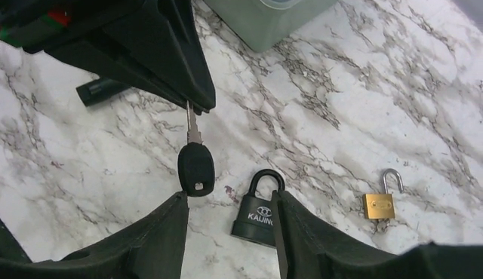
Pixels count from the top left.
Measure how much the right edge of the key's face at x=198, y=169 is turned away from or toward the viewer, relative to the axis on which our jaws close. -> 54 degrees away from the viewer
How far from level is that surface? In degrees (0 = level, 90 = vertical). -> 46 degrees
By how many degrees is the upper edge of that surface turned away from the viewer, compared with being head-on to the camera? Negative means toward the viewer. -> 6
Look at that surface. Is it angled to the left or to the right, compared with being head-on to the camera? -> To the right
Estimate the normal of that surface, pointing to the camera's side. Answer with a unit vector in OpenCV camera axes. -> (0.80, -0.13, -0.59)
